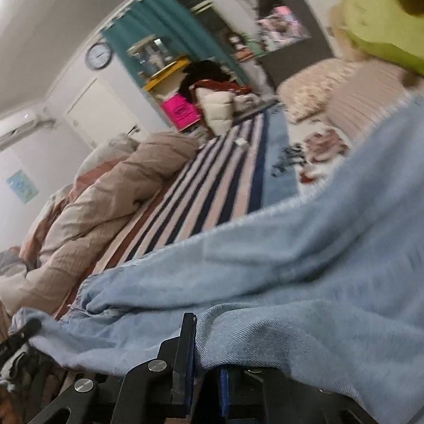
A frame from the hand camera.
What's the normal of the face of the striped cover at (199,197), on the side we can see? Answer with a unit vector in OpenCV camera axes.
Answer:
[-0.54, -0.75, -0.39]
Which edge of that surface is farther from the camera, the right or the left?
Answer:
left
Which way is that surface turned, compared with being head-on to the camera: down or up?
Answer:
up
